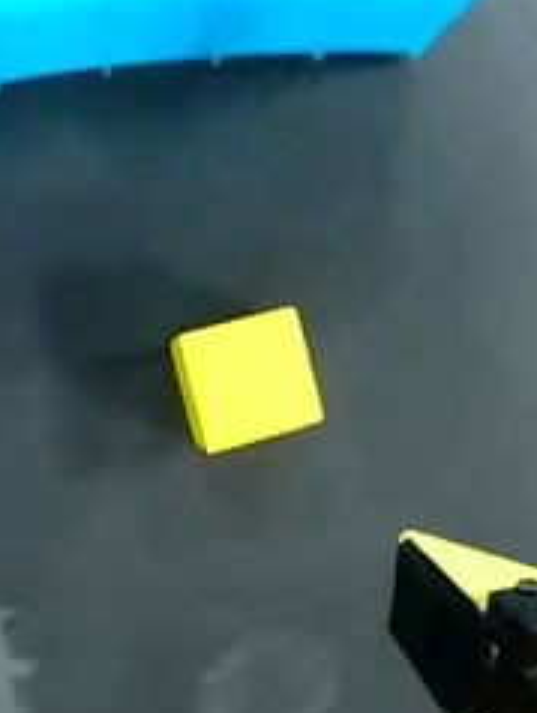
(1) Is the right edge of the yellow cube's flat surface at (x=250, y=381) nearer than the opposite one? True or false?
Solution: false
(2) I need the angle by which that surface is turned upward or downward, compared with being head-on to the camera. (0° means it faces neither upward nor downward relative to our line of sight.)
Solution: up by 1 degree
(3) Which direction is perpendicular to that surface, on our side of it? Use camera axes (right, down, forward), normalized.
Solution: x=0.21, y=-0.06, z=-0.98
